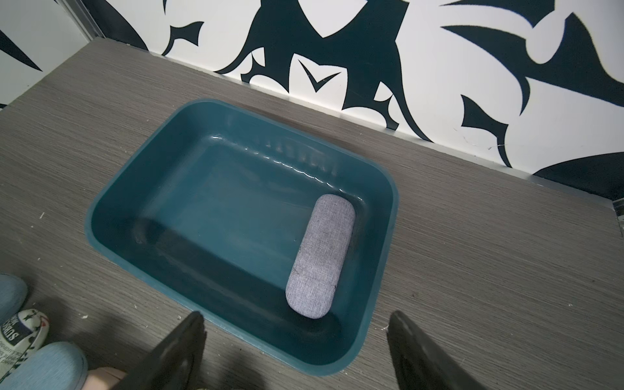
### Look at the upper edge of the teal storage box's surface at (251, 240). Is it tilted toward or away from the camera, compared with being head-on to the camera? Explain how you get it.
Normal (right, down, forward): (0.06, -0.45, -0.89)
Result: Away

